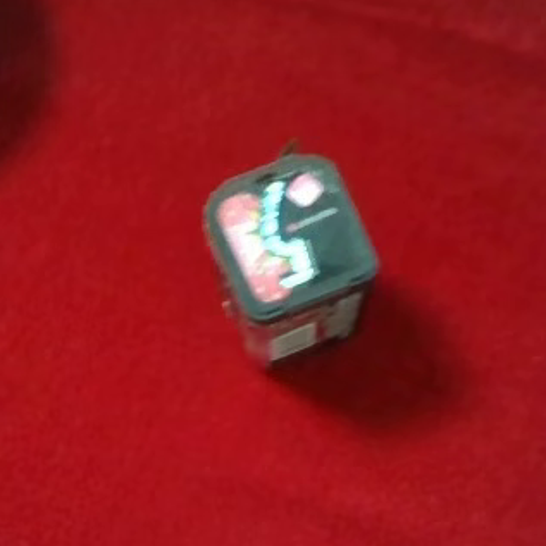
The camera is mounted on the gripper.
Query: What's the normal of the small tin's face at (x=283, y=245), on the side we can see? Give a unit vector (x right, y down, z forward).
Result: [-0.01, -0.29, -0.96]
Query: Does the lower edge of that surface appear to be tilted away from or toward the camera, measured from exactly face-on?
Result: Toward.
